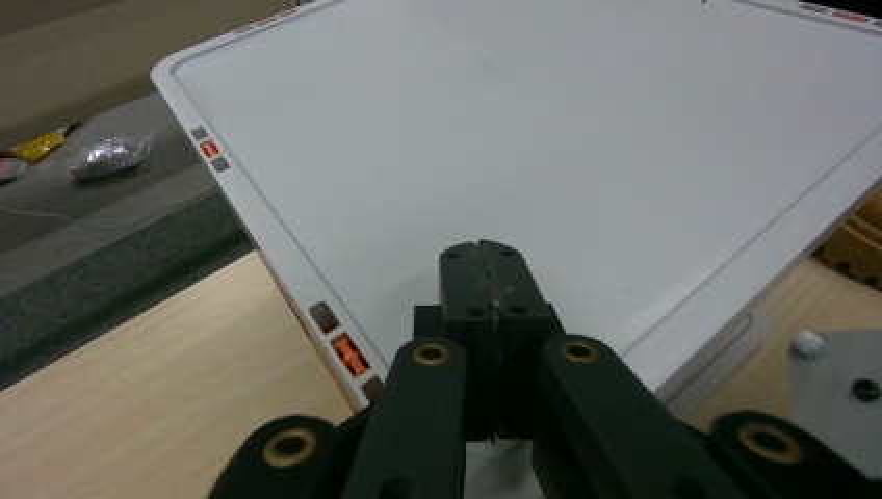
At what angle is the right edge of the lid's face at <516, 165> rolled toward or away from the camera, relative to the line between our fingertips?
toward the camera by 6°
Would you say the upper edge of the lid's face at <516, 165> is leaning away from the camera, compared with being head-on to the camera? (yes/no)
yes
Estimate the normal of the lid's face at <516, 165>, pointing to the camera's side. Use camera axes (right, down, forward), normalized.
x=-0.11, y=-0.65, z=-0.75
